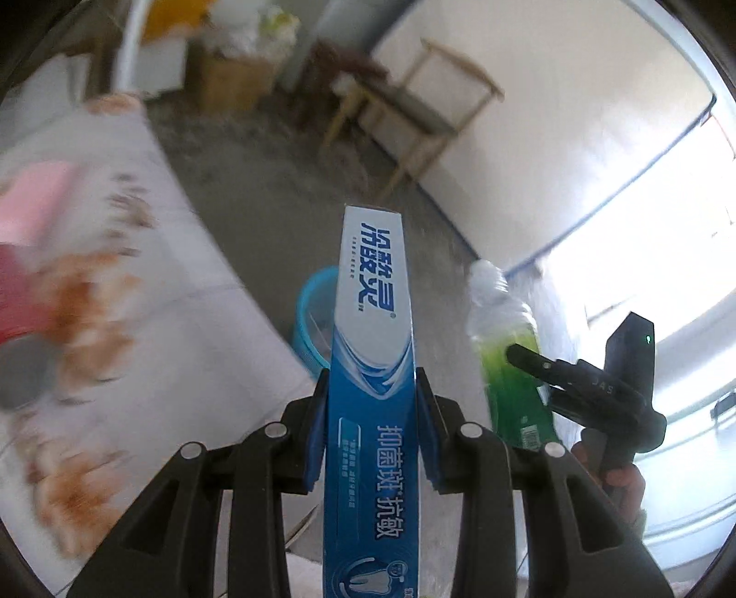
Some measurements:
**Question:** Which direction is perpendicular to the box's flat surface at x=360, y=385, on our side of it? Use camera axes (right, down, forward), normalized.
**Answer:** (0.11, -0.57, -0.81)

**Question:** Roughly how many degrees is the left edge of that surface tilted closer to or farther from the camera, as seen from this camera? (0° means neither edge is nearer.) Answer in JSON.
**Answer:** {"direction": "closer", "degrees": 5}

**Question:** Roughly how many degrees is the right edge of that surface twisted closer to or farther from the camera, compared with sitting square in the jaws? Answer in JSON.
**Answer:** {"direction": "farther", "degrees": 6}

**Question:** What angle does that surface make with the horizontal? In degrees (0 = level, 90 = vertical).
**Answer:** 22 deg.

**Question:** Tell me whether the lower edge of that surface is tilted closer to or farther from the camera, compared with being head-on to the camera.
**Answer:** Closer.

